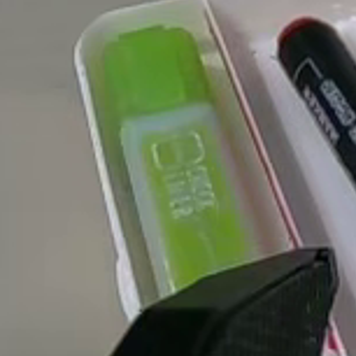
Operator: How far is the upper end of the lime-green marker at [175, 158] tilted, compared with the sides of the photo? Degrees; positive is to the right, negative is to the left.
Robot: -16
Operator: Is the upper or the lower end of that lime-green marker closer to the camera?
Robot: lower
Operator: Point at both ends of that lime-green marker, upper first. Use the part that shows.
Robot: [139, 29] and [210, 282]
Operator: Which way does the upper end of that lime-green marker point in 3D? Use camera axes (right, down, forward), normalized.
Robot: x=-0.18, y=-0.71, z=0.68
